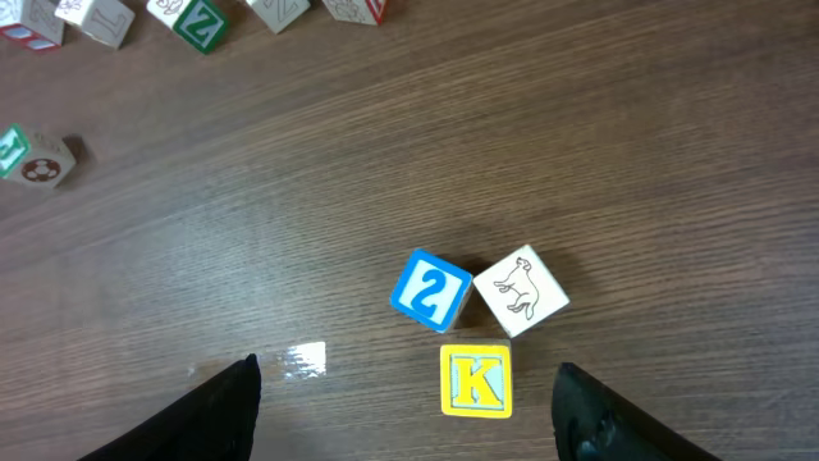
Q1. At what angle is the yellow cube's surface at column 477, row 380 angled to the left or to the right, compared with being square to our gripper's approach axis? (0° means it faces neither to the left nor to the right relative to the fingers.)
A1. 19° left.

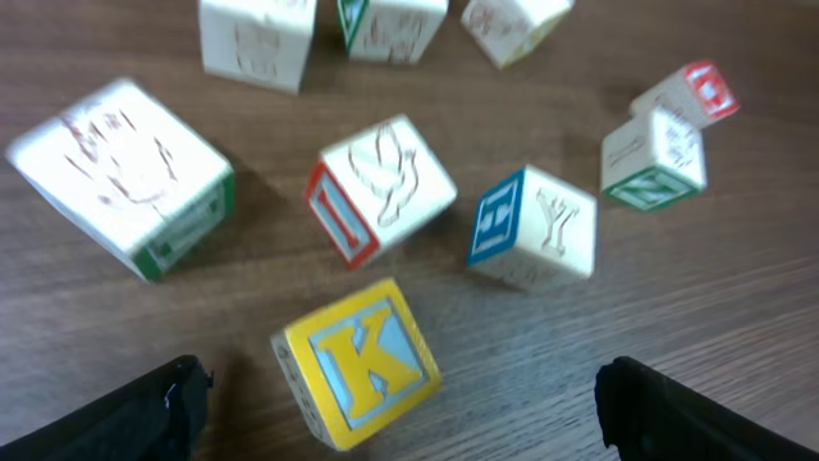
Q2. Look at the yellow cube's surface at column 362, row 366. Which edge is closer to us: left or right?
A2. Left.

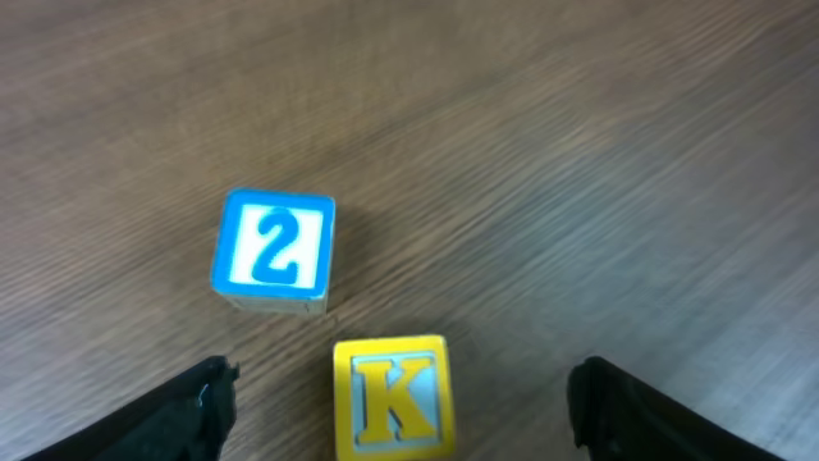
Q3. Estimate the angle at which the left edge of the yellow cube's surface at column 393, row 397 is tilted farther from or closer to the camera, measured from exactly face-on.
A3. 9° closer.

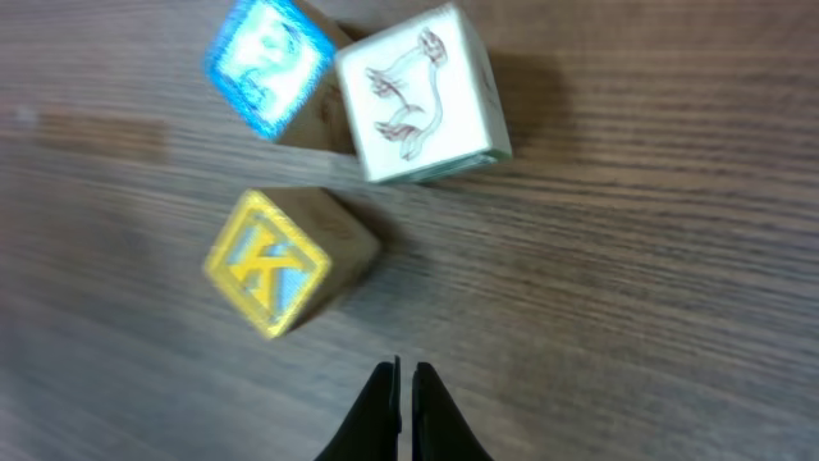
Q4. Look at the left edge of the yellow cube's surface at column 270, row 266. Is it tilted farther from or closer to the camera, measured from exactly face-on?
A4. Farther.

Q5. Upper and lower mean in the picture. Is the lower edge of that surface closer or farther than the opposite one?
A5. Farther.

